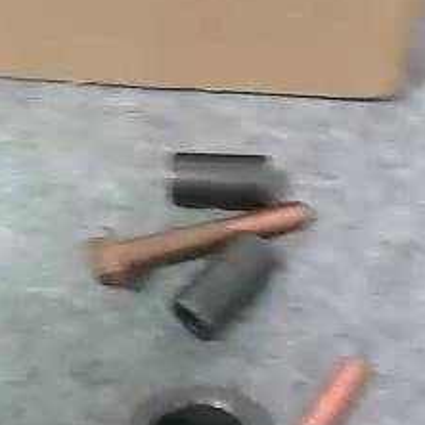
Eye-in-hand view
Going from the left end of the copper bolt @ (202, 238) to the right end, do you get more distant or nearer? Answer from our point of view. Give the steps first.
Ends: right (309, 207); left (94, 268)
Axis, left to right (right, down, forward): (0.94, -0.26, 0.23)
Result: more distant
